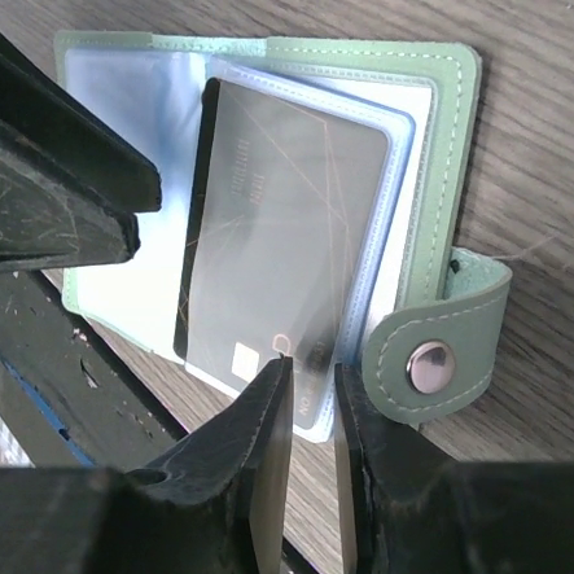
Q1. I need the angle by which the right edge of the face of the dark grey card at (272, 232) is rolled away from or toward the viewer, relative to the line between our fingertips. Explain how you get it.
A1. Normal (right, down, forward): [-0.61, 0.16, -0.78]
Line between the fingertips: [1.00, 0.00, -0.06]
Result: 34° toward the viewer

